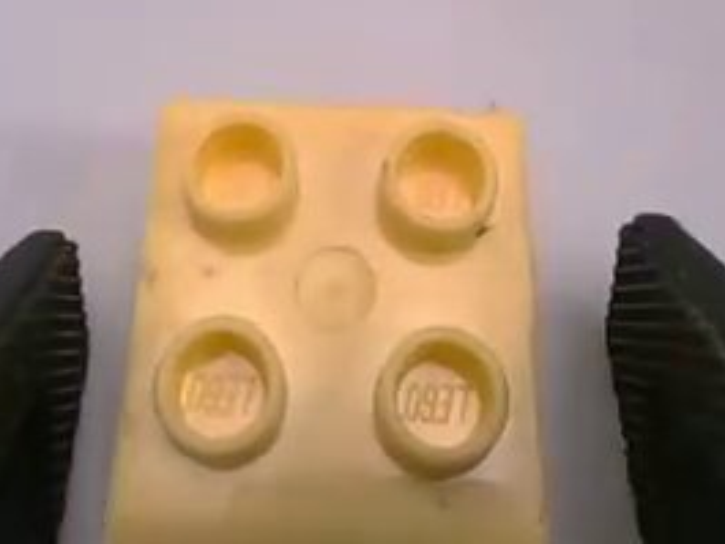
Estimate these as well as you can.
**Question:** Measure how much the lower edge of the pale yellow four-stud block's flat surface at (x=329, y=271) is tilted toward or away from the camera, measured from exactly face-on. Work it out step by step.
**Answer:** Normal (right, down, forward): [0.02, -0.17, -0.99]
Result: toward the camera by 10°

